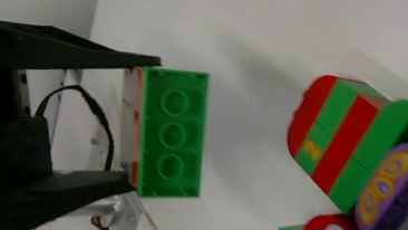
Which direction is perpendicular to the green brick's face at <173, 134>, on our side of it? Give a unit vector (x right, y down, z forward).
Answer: [0.22, 0.10, -0.97]
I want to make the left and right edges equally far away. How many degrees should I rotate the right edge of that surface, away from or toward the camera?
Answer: Turn it toward the camera by 9°
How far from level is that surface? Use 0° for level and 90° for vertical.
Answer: 71°
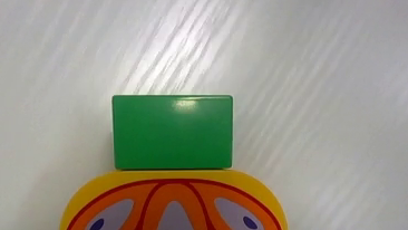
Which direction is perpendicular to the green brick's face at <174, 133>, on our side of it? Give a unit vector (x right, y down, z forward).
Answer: [0.05, 0.01, -1.00]
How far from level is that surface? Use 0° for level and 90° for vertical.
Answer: 5°
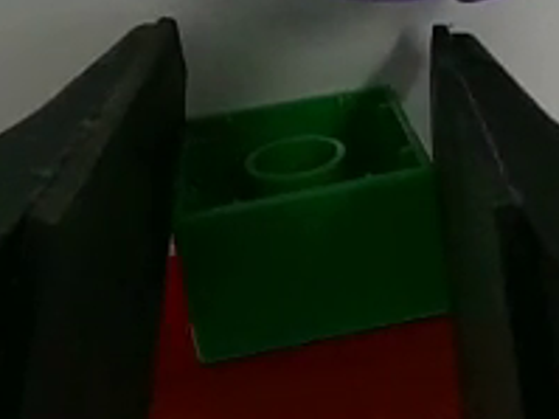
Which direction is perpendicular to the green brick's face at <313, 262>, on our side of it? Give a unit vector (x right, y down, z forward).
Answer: [0.06, 0.27, -0.96]
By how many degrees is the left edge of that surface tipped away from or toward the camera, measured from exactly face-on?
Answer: Toward by 5°
